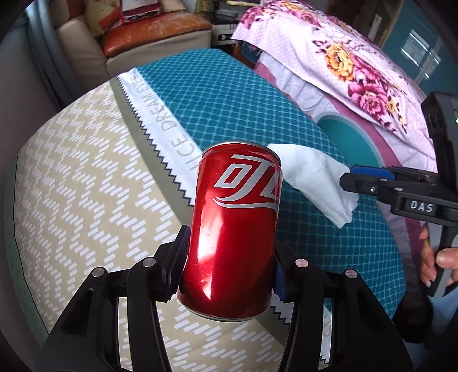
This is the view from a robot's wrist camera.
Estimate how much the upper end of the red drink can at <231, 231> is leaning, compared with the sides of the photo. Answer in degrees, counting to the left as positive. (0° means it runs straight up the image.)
-6
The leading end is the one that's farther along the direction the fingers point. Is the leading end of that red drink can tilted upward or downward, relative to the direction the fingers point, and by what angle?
59° up
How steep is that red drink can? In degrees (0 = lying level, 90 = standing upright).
8°
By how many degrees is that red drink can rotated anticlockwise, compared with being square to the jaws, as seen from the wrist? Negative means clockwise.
-7
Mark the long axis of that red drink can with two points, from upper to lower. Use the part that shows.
<239, 140> and <222, 320>
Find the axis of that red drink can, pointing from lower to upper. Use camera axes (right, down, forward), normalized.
(0.09, -0.96, 0.27)
